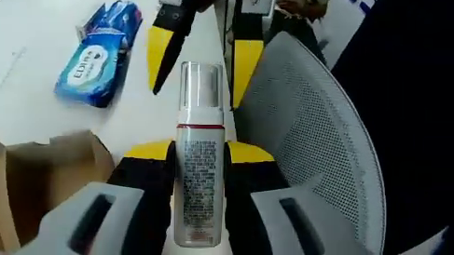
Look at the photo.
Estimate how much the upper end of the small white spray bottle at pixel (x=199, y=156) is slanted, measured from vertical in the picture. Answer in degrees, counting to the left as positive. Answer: -1
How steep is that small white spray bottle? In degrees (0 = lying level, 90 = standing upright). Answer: 16°
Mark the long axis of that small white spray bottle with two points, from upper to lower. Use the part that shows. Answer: (x=200, y=61) and (x=198, y=247)
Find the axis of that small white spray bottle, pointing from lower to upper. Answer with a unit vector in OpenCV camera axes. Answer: x=-0.04, y=-0.98, z=0.17
